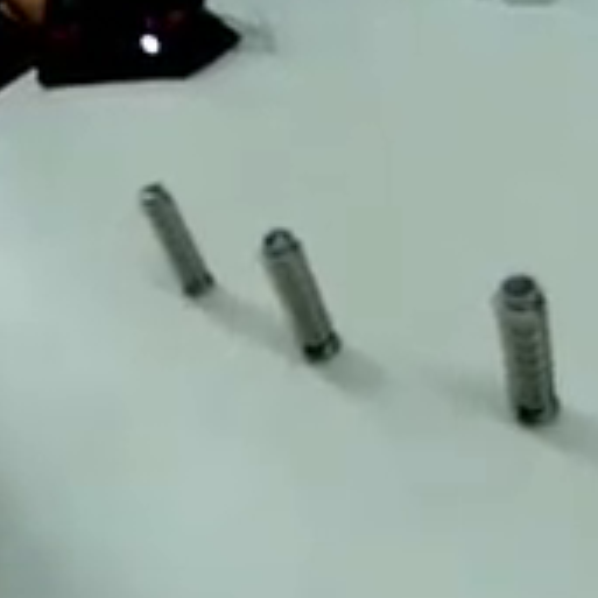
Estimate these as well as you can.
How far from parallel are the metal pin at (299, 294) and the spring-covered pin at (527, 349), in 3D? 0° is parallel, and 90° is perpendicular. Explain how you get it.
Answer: Ends: lower (327, 357); upper (271, 231)
Axis, upper to lower (right, down, forward): x=0.32, y=0.72, z=0.61
Other ends: upper (515, 274); lower (537, 424)
Other axis, lower to upper: x=-0.31, y=-0.72, z=-0.62
Result: 1°
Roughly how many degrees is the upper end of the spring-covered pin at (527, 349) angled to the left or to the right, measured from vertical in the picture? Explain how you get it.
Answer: Ends: upper (515, 274); lower (537, 424)
Result: 9° left
